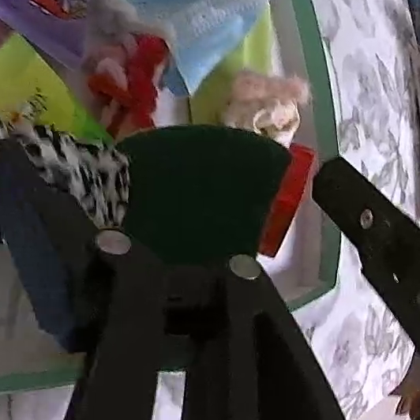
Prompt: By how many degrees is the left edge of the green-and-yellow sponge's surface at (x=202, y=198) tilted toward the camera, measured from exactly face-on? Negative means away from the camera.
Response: 17

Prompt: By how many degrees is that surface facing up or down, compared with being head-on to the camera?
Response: down by 8°

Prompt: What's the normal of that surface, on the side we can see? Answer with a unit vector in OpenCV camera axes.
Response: (0.31, 0.16, -0.94)

